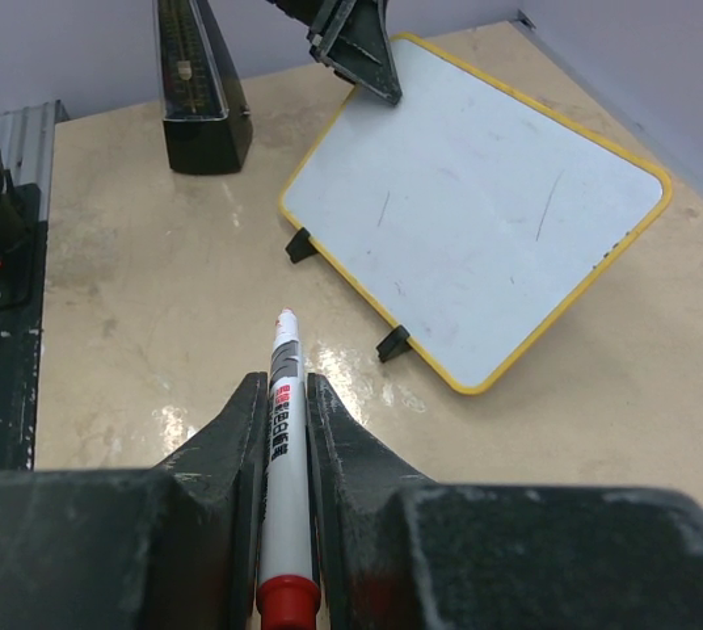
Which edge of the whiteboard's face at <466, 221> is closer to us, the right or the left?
right

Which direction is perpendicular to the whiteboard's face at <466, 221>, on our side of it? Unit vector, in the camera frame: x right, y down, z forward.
[-0.52, -0.16, -0.84]

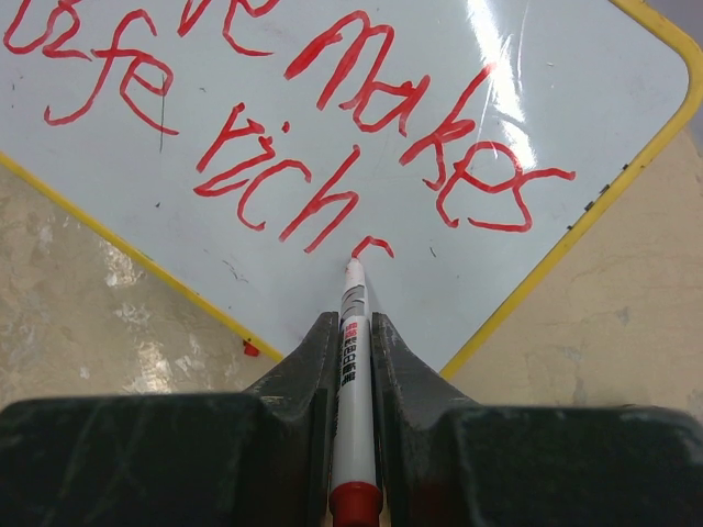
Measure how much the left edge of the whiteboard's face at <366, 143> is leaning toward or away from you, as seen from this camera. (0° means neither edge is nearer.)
away by 7 deg

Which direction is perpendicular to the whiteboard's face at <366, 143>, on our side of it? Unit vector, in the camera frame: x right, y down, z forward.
[-0.16, 0.24, -0.96]

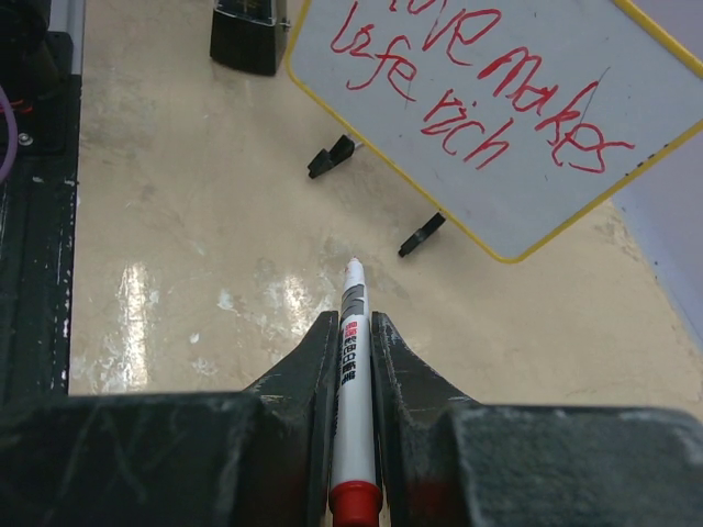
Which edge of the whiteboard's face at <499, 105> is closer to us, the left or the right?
right

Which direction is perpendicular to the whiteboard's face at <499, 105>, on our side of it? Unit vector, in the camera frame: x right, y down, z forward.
[-0.50, 0.55, -0.67]

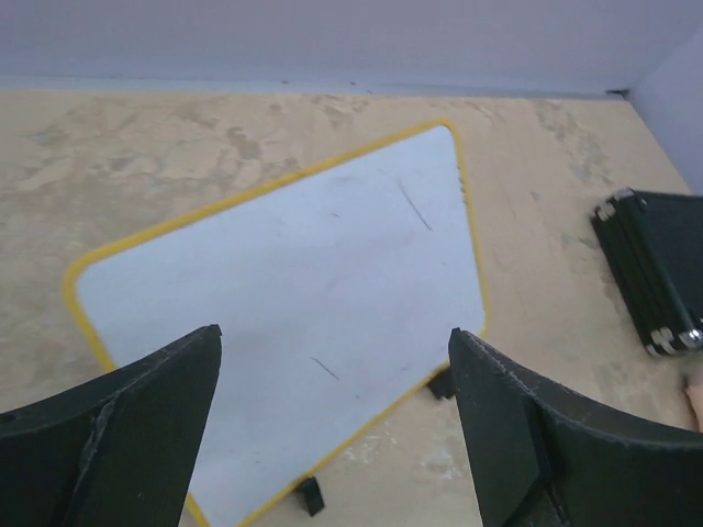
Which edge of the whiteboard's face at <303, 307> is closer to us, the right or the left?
left

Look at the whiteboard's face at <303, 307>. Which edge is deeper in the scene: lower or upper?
lower

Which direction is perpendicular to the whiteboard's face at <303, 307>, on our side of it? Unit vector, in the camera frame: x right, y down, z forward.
[0.57, 0.15, -0.80]

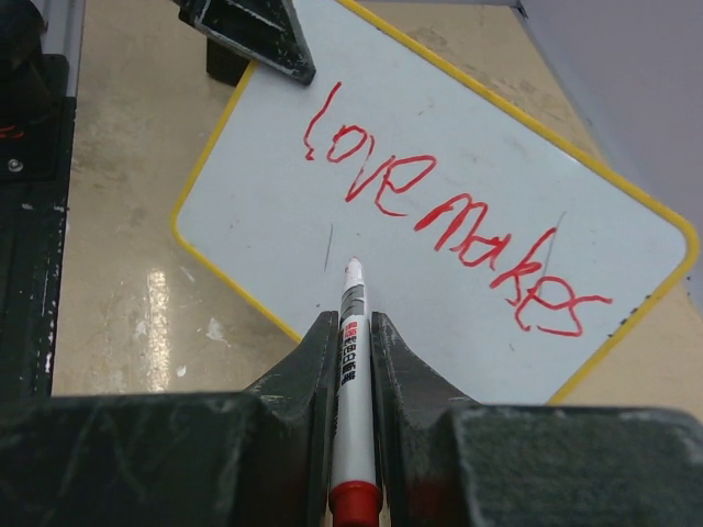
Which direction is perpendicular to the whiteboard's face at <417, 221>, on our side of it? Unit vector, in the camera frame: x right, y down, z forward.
[-0.27, 0.07, -0.96]

